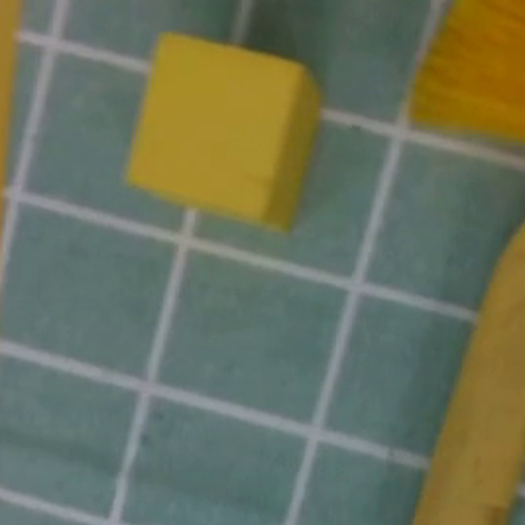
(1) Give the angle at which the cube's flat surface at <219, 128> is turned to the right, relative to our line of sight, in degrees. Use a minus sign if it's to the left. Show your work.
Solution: Normal (right, down, forward): [-0.19, -0.03, -0.98]
Result: -13
